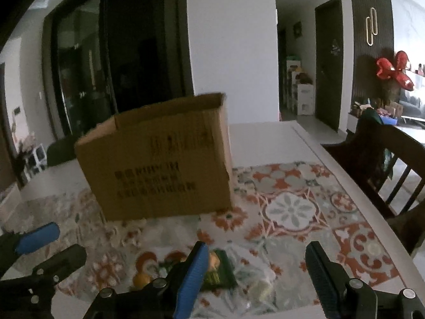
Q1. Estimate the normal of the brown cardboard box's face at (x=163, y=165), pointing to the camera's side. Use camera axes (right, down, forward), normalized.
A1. [-0.06, 0.48, -0.88]

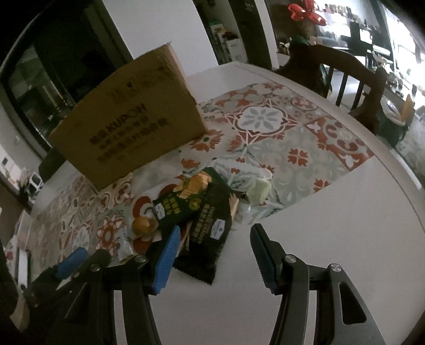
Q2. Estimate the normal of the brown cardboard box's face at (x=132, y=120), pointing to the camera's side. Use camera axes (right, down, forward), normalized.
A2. [0.27, 0.70, -0.66]

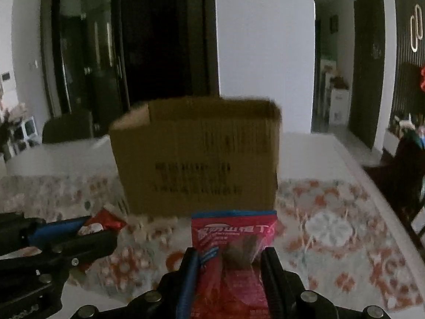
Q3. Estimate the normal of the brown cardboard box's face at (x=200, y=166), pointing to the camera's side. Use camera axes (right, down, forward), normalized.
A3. [-0.17, 0.45, -0.88]

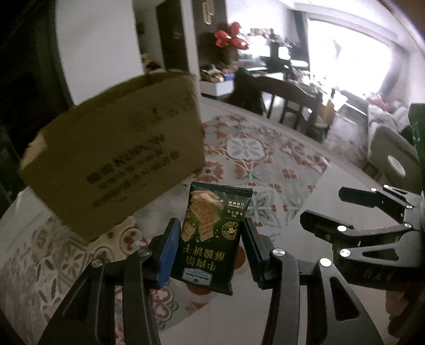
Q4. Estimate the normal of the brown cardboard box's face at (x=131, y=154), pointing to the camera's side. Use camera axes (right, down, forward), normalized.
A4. [0.66, 0.51, -0.54]

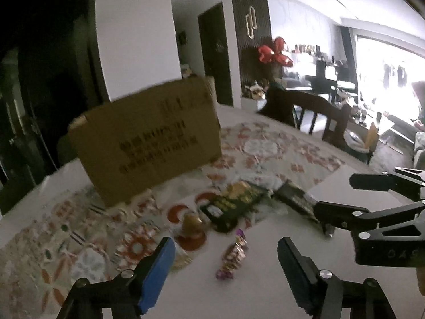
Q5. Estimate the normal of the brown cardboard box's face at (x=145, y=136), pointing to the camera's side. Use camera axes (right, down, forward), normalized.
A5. [0.47, 0.42, -0.77]

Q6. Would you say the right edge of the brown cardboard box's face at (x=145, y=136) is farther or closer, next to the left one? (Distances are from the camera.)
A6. farther

